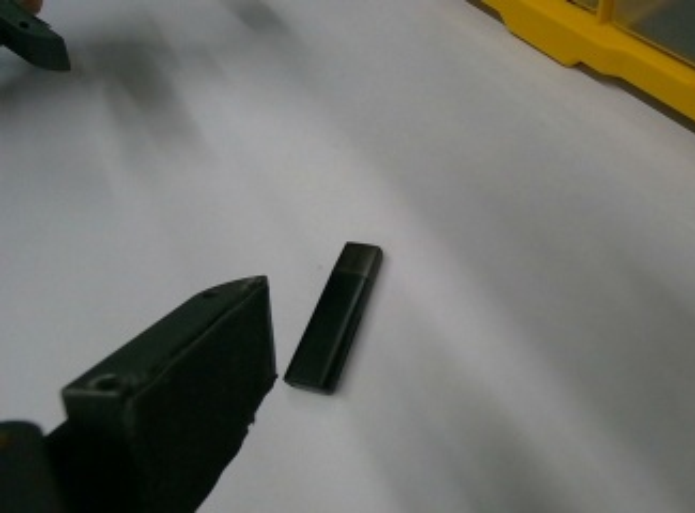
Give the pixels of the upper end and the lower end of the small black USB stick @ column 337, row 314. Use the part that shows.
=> column 368, row 243 and column 304, row 390
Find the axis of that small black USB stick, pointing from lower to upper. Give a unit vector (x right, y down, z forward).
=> x=0.36, y=-0.82, z=0.45
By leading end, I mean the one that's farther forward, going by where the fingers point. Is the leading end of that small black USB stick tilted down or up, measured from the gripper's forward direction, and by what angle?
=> 41 deg up
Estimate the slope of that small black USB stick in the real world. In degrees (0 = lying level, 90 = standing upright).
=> 1 deg
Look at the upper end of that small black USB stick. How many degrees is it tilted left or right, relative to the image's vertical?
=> 23 deg right
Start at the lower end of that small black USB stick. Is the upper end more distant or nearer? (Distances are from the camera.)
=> more distant
